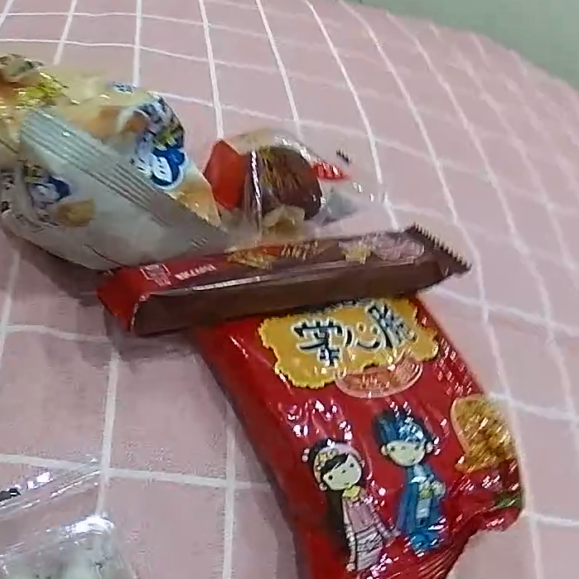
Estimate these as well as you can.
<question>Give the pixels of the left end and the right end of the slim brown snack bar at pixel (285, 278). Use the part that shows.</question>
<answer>(102, 313) and (467, 254)</answer>
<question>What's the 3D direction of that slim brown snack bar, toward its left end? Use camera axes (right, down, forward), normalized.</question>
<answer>(-0.89, 0.17, -0.43)</answer>
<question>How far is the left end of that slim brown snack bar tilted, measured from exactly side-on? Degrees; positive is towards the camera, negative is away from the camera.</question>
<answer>28</answer>
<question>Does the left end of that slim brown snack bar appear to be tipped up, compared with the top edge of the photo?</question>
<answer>No.</answer>
